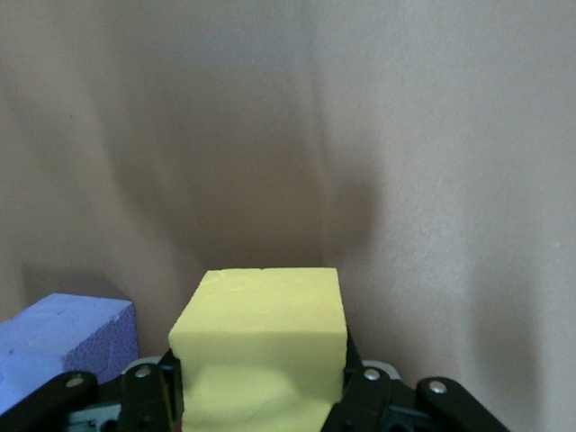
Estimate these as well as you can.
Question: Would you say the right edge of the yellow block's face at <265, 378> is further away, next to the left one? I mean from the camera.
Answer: no

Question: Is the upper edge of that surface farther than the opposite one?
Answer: no

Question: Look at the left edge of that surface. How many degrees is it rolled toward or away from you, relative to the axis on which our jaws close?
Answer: away by 4 degrees

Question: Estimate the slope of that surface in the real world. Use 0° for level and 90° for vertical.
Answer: 6 degrees

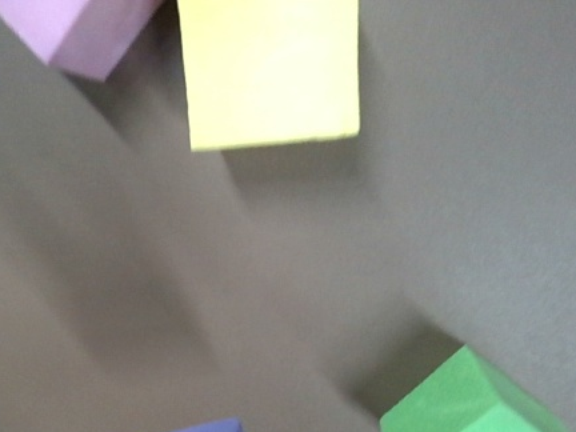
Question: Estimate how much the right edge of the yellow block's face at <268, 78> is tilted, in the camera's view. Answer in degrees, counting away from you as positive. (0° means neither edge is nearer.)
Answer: -6

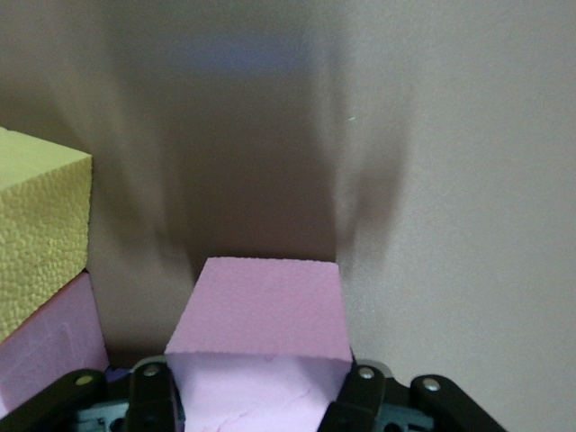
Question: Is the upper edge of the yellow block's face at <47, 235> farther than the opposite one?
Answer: no

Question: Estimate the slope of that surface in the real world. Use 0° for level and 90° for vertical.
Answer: 90 degrees

